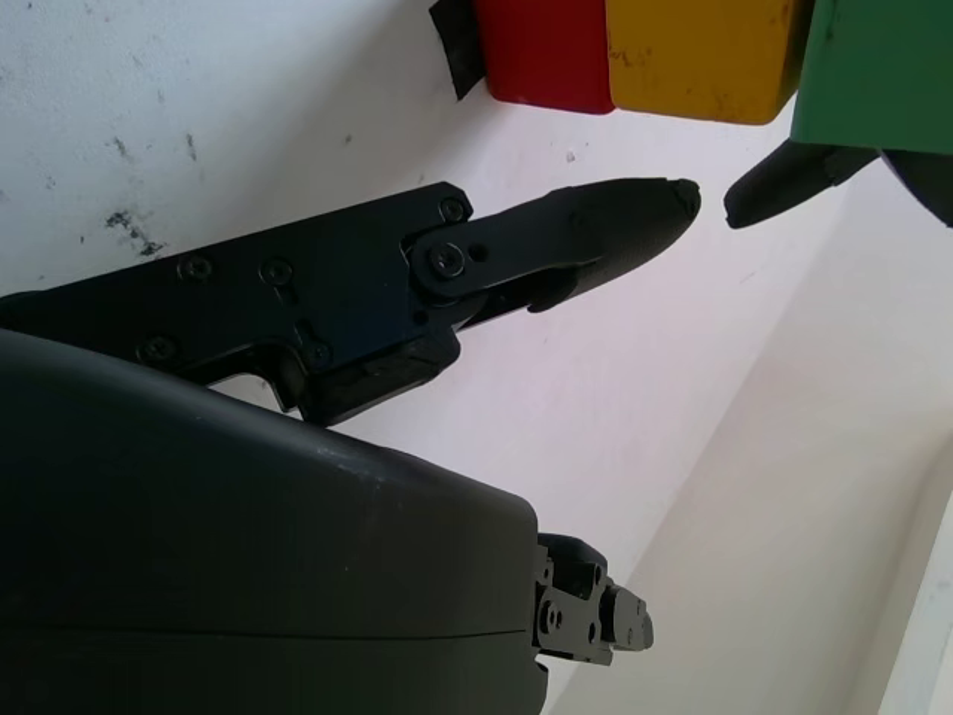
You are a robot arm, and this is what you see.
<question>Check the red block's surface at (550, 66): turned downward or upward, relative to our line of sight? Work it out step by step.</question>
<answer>Normal (right, down, forward): (-0.62, 0.63, -0.47)
Result: downward</answer>
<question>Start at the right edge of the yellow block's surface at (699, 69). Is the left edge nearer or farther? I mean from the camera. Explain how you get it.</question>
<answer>Normal (right, down, forward): (-0.56, 0.69, -0.46)
Result: farther</answer>
